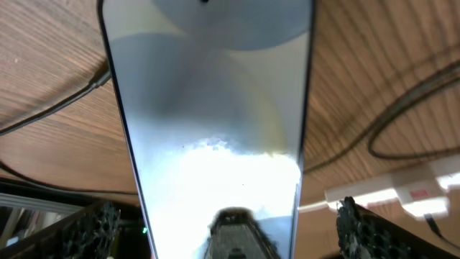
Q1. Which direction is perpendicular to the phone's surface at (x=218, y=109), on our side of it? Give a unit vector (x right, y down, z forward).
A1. x=0.00, y=0.41, z=-0.91

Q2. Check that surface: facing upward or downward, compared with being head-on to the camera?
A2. Downward

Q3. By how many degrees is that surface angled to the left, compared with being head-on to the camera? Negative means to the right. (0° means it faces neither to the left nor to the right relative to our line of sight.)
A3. 3

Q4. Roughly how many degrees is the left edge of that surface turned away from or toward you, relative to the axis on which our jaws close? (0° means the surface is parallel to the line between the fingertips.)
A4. 0 degrees

